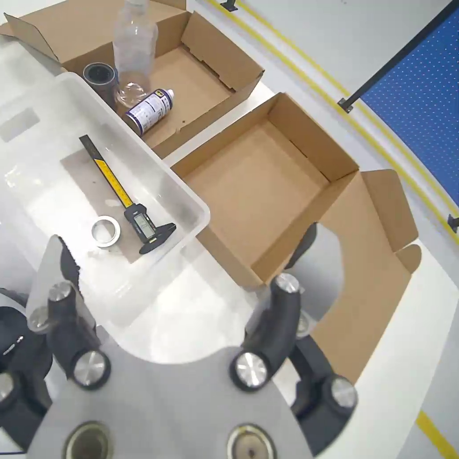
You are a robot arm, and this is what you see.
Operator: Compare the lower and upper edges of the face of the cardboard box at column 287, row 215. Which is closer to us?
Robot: The lower edge.
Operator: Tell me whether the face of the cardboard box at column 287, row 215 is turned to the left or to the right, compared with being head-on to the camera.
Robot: Right.
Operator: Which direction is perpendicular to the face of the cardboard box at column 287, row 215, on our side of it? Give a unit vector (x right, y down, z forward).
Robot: x=0.39, y=-0.26, z=-0.88
